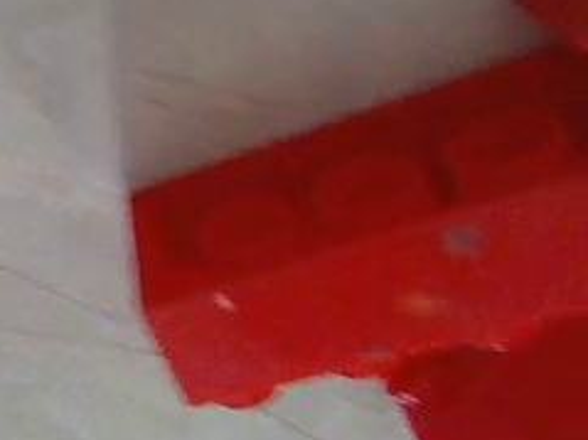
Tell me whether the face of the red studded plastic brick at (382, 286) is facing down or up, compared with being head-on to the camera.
down
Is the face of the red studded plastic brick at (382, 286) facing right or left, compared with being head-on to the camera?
right
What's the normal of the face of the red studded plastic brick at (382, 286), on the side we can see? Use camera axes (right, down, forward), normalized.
[0.18, 0.51, -0.84]
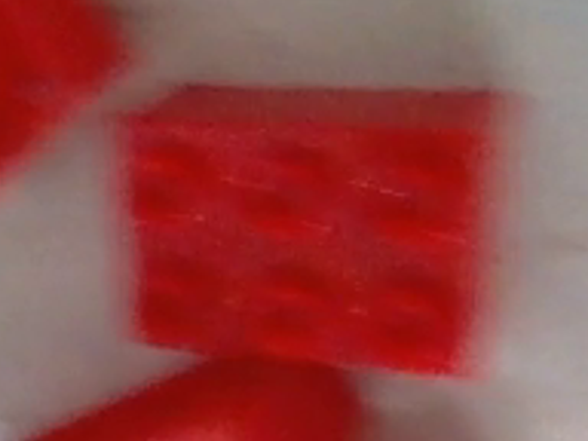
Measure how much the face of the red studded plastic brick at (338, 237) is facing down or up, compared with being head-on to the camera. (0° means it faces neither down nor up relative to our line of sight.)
17° down
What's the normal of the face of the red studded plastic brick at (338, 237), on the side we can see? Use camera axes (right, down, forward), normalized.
[-0.29, 0.27, -0.92]
